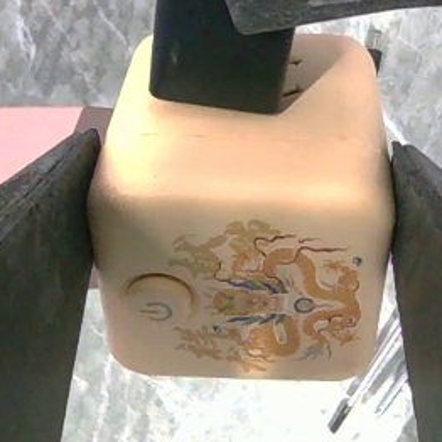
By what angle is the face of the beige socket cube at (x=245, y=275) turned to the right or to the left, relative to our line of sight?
to the left by 6 degrees
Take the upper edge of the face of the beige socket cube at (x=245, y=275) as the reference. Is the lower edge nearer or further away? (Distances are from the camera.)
further away
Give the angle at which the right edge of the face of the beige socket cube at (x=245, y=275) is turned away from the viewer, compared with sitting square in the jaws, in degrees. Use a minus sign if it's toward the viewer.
-2
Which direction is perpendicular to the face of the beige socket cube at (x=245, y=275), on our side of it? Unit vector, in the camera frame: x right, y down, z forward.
x=-0.11, y=0.62, z=-0.77
